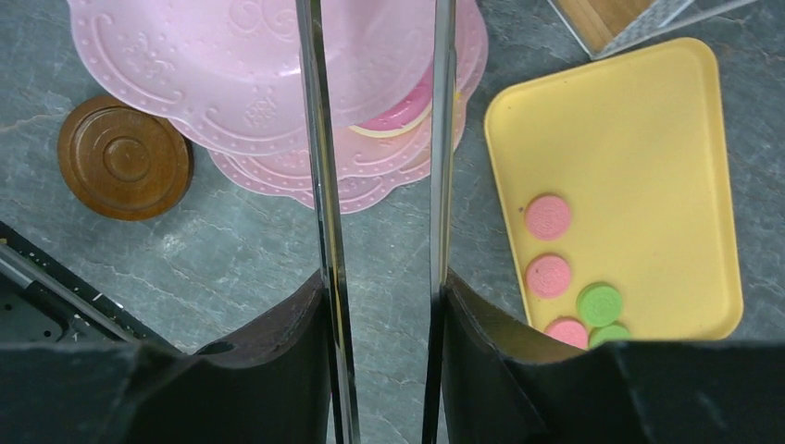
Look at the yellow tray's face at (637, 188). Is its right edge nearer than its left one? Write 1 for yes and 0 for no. 0
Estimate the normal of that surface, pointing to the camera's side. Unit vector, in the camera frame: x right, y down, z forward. (0.08, 0.18, -0.98)
